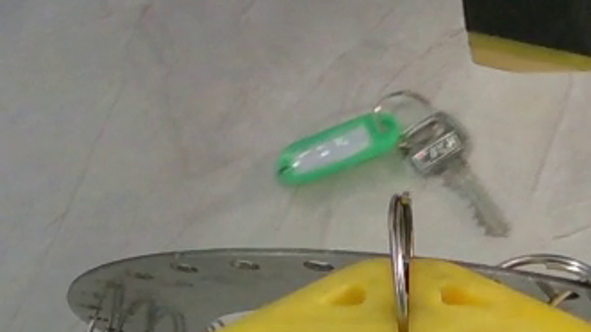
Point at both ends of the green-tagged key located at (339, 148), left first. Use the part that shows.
(276, 172) and (399, 124)
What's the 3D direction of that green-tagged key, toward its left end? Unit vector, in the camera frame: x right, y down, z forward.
(-0.93, 0.36, 0.07)
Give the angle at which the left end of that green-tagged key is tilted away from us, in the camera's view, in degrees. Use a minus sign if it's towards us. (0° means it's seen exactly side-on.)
0
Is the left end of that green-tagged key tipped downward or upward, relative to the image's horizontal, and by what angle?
downward by 22 deg
